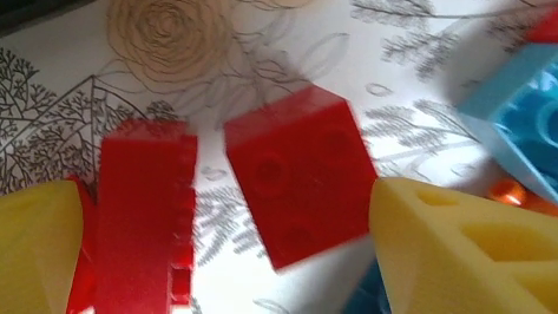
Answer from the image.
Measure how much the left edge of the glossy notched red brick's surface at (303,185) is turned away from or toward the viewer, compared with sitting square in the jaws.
Away by 4 degrees
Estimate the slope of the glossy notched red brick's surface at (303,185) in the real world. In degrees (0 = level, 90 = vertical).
6 degrees
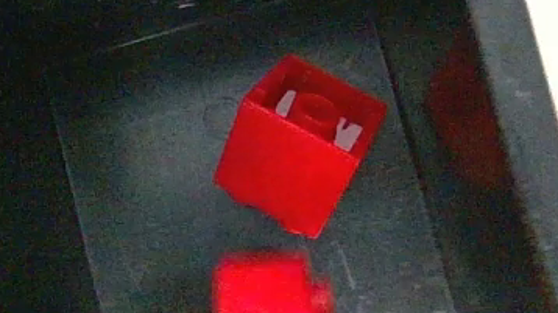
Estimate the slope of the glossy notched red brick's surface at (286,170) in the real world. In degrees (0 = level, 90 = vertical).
34 degrees
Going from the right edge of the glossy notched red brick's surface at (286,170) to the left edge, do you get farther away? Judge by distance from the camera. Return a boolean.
True
